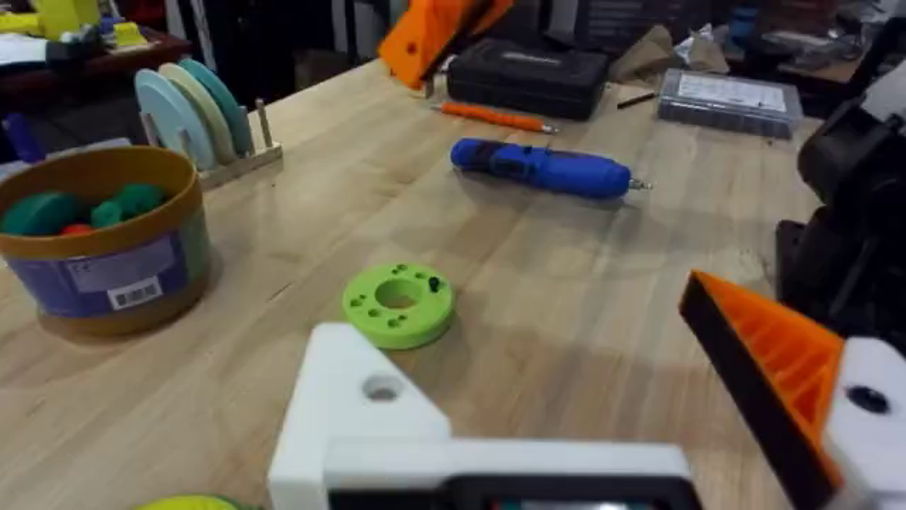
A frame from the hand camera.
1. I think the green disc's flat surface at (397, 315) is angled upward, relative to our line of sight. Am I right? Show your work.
Normal (right, down, forward): x=0.01, y=-0.80, z=-0.60
Result: Yes
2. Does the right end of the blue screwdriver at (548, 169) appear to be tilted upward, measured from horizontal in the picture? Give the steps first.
Ends: right (651, 189); left (451, 151)
Result: No
